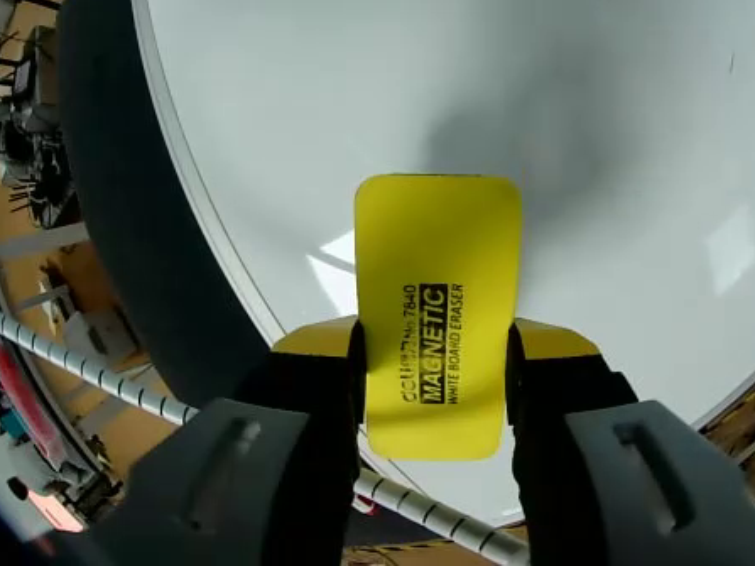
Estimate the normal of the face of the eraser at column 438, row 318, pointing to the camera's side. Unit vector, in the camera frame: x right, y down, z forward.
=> x=-0.15, y=0.29, z=-0.94
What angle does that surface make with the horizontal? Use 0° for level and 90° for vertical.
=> 5 degrees.
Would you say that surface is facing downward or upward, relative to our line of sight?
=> Downward.
